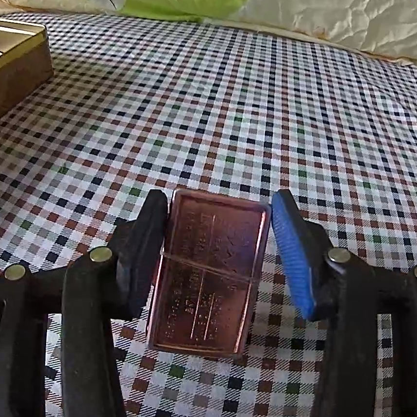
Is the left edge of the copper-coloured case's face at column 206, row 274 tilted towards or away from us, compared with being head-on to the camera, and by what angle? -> 3° towards us.
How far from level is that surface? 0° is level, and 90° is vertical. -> 26°.
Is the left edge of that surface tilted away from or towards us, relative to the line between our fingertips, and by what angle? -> 5° towards us.
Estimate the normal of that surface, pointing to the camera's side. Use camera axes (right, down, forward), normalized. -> x=0.06, y=-0.15, z=-0.99
